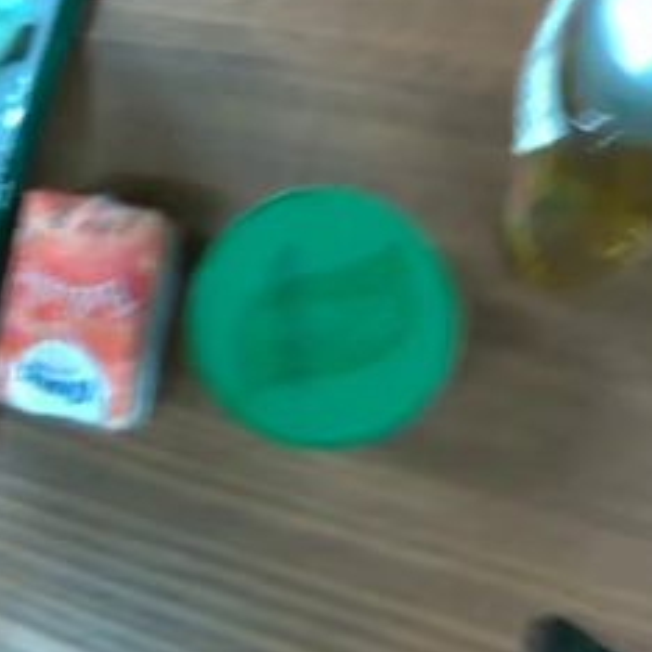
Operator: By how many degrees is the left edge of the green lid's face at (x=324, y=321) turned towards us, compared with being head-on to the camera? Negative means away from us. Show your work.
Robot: Normal (right, down, forward): [-0.16, -0.03, -0.99]
Result: -9
